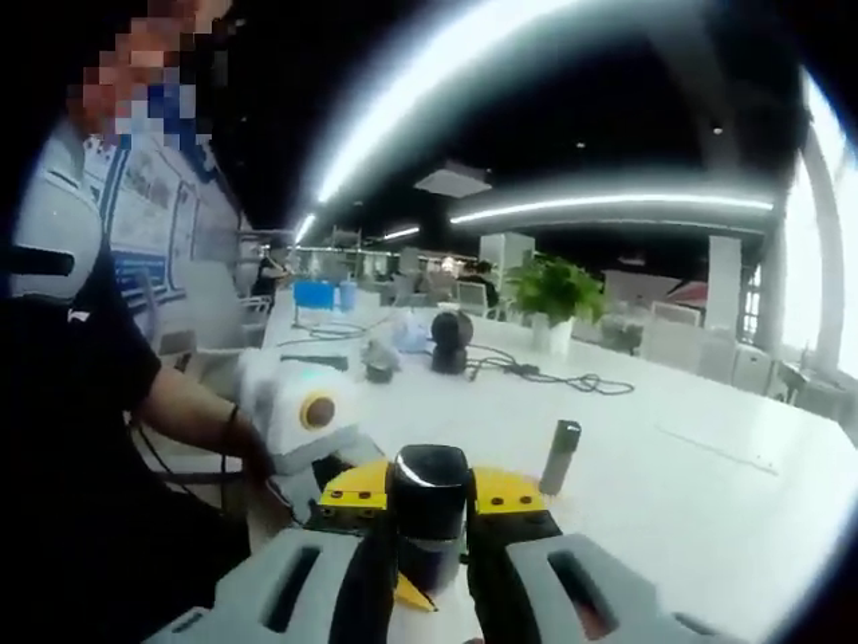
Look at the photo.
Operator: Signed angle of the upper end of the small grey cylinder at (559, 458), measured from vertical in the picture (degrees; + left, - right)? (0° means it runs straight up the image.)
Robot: -18
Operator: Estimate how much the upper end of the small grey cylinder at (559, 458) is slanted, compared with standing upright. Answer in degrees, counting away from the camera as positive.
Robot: 3
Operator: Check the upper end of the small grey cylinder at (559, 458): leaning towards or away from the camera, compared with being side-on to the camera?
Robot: Towards
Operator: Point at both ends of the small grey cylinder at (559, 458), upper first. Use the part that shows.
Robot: (570, 421) and (546, 494)
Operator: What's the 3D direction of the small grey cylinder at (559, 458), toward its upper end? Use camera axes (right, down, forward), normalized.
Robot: (0.11, -0.99, -0.10)
